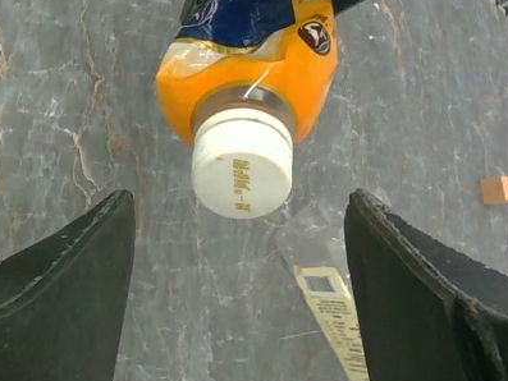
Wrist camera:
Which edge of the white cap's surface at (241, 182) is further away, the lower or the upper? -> lower
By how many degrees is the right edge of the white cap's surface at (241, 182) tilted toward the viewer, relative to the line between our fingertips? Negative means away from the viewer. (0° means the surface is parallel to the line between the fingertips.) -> 4
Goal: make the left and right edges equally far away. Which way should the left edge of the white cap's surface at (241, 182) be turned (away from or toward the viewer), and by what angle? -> turn it toward the viewer by 5°
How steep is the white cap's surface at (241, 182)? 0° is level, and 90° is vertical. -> 66°
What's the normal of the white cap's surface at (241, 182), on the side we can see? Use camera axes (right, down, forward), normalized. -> x=-0.05, y=0.68, z=-0.73
